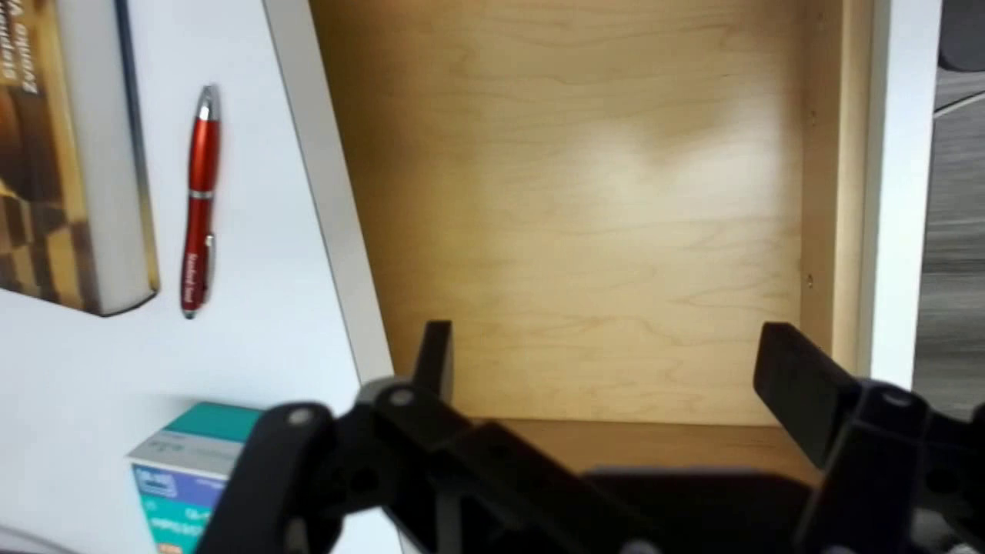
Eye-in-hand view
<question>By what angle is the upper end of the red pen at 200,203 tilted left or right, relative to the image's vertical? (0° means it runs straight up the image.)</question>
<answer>right by 4 degrees</answer>
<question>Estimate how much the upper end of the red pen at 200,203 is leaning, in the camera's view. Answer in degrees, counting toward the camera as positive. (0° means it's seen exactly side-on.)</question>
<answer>24</answer>
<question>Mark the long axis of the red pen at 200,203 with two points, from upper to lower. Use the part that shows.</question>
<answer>209,83 and 192,319</answer>
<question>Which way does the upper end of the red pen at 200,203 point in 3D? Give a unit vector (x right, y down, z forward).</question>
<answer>[0.28, -0.87, -0.42]</answer>
